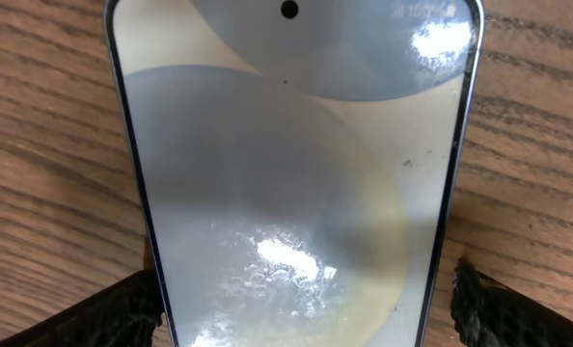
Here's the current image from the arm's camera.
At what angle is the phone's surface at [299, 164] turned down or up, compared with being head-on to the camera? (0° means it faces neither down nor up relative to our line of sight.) down by 19 degrees
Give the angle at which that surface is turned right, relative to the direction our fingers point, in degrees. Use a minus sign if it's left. -1
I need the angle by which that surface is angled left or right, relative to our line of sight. left by 3 degrees
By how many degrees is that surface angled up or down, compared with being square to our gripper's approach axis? up by 6 degrees
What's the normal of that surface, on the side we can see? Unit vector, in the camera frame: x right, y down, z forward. [-0.09, 0.35, -0.93]
